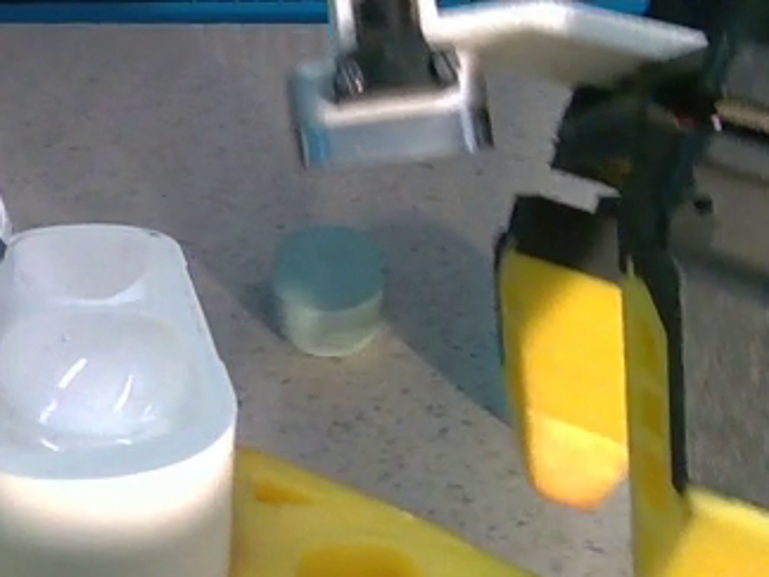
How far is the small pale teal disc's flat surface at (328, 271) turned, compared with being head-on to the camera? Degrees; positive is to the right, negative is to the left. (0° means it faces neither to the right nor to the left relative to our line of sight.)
1

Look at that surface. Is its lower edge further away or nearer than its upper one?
nearer

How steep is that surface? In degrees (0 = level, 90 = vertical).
3°

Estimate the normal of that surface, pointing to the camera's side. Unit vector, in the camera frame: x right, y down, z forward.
x=0.04, y=-0.79, z=-0.61

